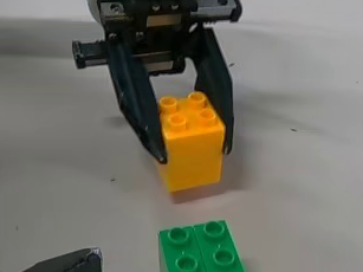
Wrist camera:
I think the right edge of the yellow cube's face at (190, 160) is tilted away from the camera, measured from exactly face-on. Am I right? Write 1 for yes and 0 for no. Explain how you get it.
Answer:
Normal (right, down, forward): [0.25, 0.68, -0.69]
Result: 1
